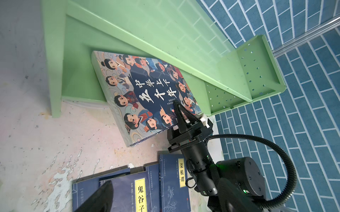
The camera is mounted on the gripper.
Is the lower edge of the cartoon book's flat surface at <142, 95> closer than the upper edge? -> Yes.
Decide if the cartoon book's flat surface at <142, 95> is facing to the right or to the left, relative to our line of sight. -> Right.
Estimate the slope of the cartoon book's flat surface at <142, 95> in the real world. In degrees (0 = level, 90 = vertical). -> 6 deg.
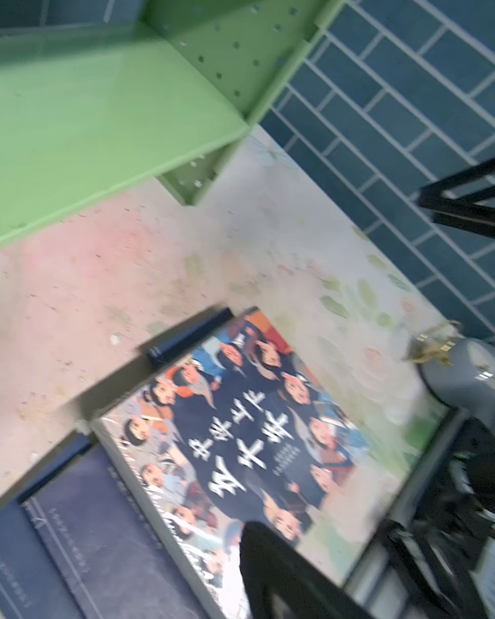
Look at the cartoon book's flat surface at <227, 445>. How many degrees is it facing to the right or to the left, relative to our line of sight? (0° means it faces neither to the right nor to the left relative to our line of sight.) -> 38 deg right.
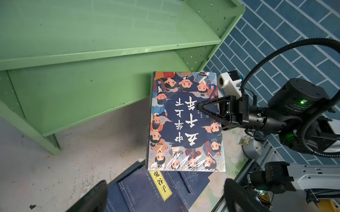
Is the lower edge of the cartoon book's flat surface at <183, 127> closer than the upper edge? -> Yes.
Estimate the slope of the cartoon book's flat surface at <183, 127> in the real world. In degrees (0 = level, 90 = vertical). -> 23 deg.
